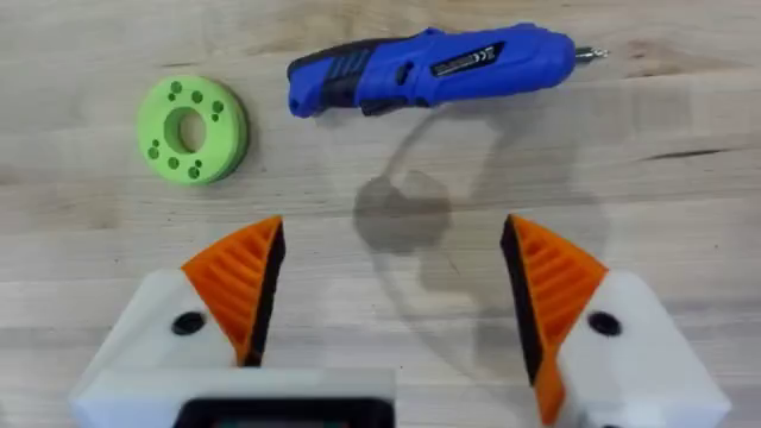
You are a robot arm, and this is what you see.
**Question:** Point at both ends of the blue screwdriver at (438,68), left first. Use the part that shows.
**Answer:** (285,84) and (607,51)

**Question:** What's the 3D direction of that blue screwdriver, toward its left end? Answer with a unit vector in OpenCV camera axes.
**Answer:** x=-0.97, y=0.03, z=0.23

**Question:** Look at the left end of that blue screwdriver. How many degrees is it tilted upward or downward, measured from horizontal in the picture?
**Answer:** 6° down

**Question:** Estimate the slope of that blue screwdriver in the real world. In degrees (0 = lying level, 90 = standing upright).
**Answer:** 4°

